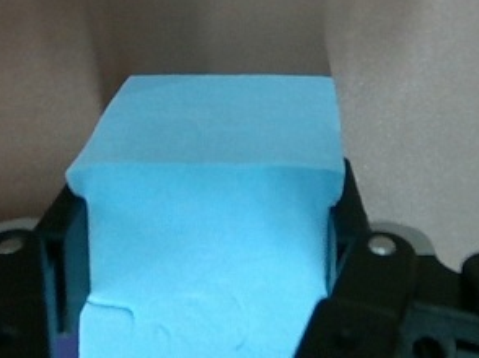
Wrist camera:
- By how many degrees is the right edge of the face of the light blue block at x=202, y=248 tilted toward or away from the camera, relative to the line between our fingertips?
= 1° toward the camera
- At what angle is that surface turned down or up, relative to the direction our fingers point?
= 4° down
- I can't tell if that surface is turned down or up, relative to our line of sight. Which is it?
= down
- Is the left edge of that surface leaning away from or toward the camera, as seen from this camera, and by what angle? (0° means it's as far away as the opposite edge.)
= 7° away from the camera
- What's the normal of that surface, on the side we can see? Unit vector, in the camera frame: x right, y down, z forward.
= x=-0.05, y=0.45, z=-0.89
